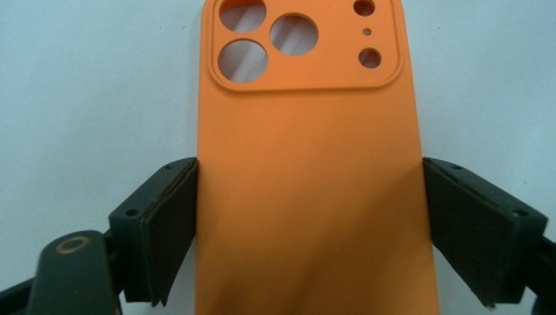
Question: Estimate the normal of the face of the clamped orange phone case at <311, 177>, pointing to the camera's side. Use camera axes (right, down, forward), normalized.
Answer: x=-0.03, y=-0.19, z=-0.98

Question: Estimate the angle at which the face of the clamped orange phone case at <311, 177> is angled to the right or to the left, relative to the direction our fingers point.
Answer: 2 degrees left

